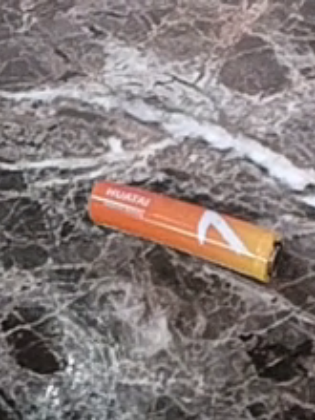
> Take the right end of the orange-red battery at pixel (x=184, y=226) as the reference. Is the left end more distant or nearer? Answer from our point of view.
more distant
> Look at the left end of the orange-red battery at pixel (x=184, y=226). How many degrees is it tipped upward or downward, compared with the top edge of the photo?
up by 18°
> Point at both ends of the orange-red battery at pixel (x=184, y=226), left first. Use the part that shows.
(x=91, y=198) and (x=275, y=259)
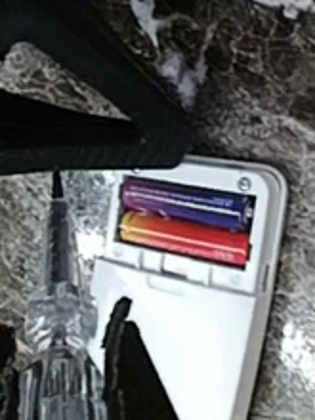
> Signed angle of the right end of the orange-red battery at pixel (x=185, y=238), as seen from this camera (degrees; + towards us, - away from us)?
27
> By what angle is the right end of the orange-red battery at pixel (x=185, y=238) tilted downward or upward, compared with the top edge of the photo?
down by 12°
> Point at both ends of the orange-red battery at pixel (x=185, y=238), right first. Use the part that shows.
(x=250, y=252) and (x=120, y=224)
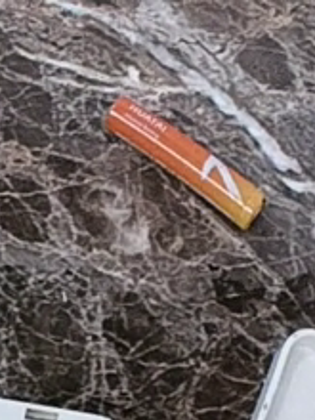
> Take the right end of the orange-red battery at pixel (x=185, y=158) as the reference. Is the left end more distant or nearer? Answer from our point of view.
more distant
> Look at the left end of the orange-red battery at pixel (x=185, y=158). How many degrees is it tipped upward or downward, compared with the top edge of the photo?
up by 36°
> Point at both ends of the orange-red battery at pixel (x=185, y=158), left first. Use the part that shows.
(x=111, y=107) and (x=256, y=214)
